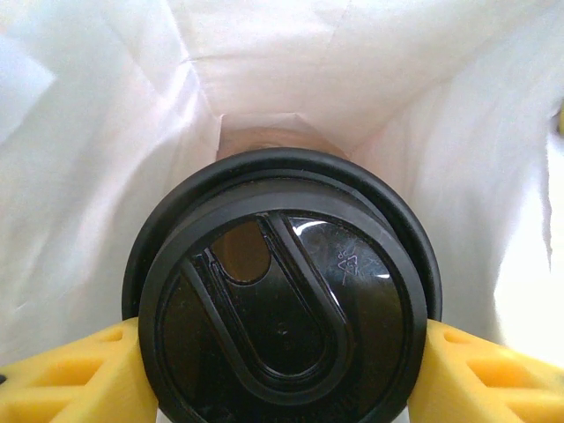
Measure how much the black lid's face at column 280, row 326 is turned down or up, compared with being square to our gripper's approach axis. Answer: Up by 21°.
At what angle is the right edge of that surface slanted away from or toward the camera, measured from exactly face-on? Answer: Away from the camera by 1°.
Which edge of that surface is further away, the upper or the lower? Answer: The lower edge.
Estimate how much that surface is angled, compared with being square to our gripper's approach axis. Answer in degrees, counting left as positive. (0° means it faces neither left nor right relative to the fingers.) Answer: -2
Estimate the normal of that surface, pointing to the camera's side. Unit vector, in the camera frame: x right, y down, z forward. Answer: [0.02, 0.08, -1.00]
